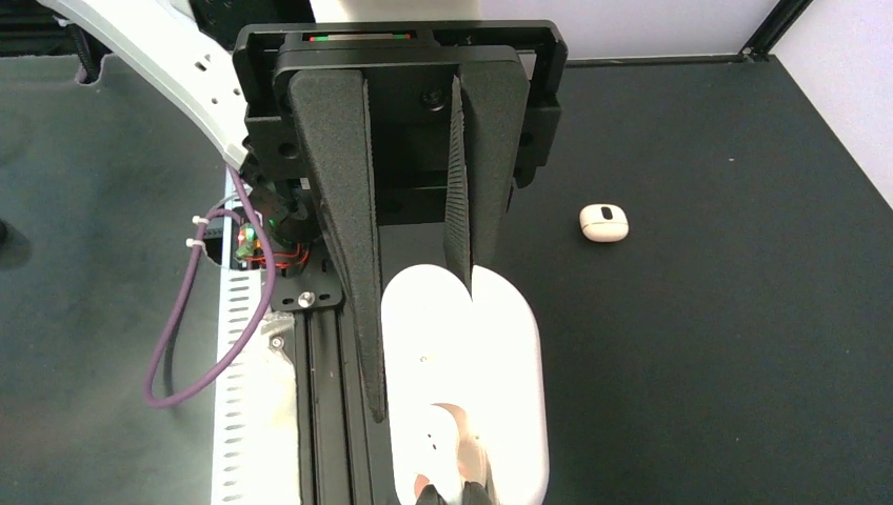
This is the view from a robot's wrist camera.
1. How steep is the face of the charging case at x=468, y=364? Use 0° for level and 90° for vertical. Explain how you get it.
Normal (right, down, forward): x=-0.12, y=-0.21, z=-0.97
Up: x=0.11, y=-0.48, z=-0.87
Result: 21 degrees.
